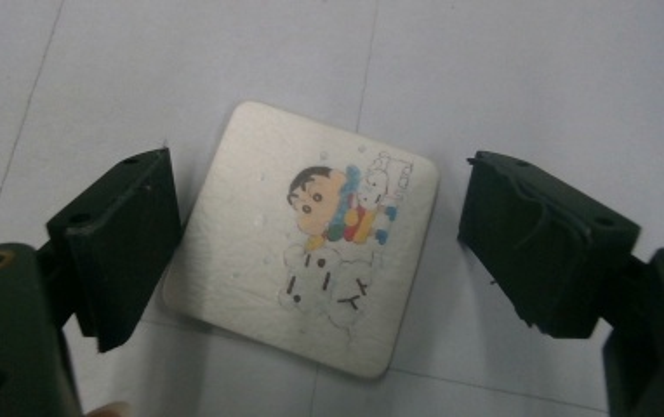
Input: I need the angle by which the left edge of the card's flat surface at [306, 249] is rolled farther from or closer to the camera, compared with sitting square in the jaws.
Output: 0 deg
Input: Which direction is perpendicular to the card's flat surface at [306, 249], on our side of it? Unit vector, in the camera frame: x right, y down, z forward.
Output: x=0.10, y=-0.15, z=-0.98
